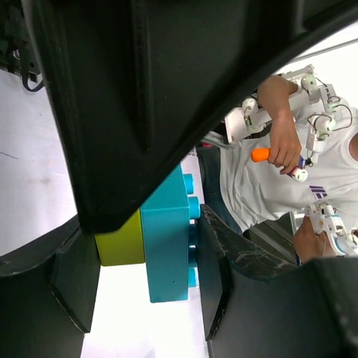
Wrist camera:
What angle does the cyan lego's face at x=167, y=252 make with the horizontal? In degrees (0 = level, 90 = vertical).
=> 70°
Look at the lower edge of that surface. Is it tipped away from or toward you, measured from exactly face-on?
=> Away
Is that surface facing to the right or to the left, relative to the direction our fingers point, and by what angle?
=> Right by 5°
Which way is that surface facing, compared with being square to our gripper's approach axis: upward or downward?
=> Up
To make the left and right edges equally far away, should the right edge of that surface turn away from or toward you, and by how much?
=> Turn it toward me by 8°
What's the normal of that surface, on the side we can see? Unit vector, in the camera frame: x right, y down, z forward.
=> (0.13, 0.58, -0.81)
